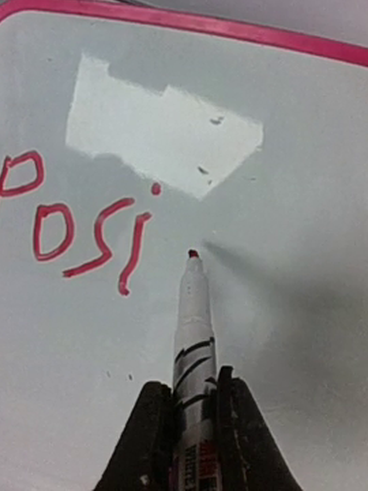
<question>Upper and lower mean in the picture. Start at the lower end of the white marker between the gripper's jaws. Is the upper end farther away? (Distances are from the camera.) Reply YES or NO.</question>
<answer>YES</answer>
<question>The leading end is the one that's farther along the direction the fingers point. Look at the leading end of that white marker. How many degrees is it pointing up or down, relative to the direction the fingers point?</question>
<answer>Down by 7°</answer>
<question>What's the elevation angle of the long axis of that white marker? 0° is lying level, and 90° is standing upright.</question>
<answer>24°</answer>
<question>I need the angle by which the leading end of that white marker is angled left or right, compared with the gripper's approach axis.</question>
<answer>0°</answer>
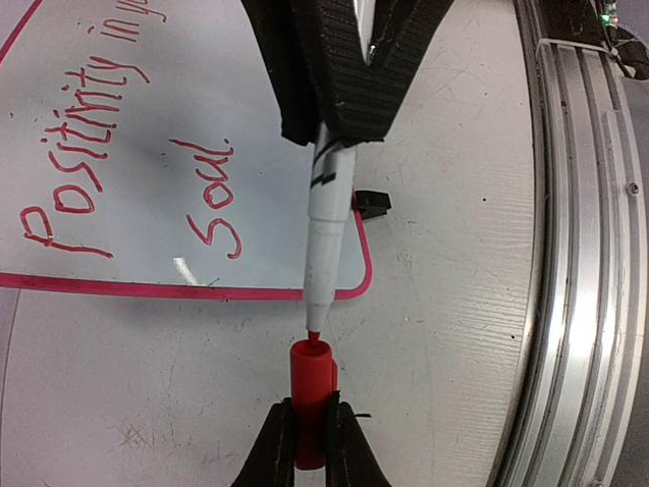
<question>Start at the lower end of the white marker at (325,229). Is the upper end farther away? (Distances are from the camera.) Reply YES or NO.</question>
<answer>NO</answer>
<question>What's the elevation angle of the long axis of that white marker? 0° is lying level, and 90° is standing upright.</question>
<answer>29°</answer>
